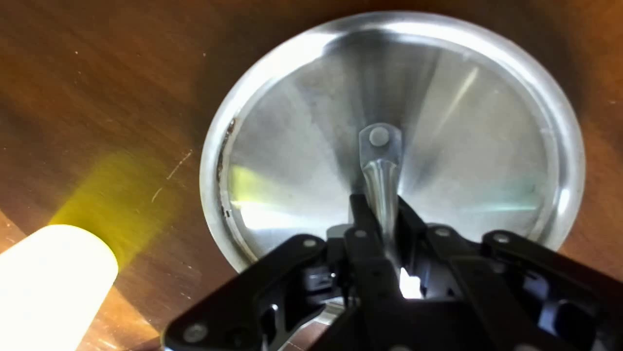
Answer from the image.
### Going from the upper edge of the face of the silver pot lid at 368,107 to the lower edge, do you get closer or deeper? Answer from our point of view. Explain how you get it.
Normal (right, down, forward): x=-0.07, y=0.41, z=-0.91
Result: deeper

